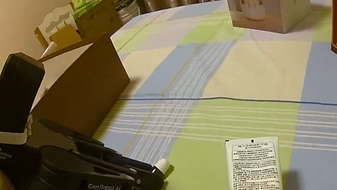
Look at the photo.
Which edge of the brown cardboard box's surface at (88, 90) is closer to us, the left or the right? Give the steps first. Normal (right, down, forward): [0.84, -0.01, -0.54]
Result: the left edge
